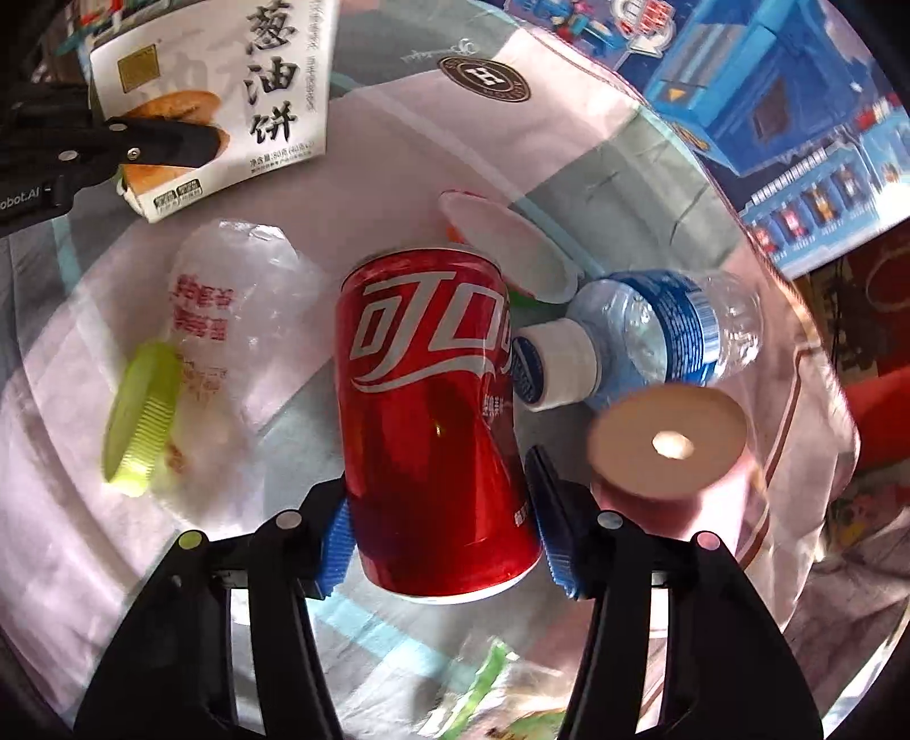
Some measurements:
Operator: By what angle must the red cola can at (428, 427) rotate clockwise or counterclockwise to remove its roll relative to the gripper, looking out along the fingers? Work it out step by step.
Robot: Ends: upper (415, 248); lower (446, 604)
Axis, lower to upper (right, down, forward): [-0.09, -0.98, 0.16]
Fingers: [-0.01, -0.26, 0.96]
Result: turn it 6 degrees clockwise
